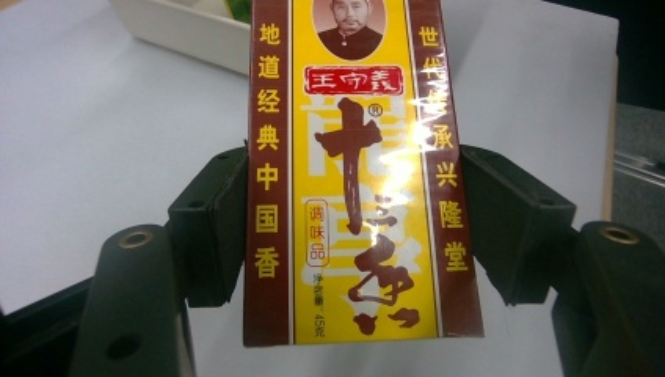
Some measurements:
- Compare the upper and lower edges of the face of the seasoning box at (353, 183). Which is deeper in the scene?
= Upper.
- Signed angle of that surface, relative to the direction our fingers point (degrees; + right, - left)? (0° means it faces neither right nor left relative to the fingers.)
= 3
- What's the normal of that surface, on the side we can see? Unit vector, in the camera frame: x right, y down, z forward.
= [0.05, -0.23, -0.97]
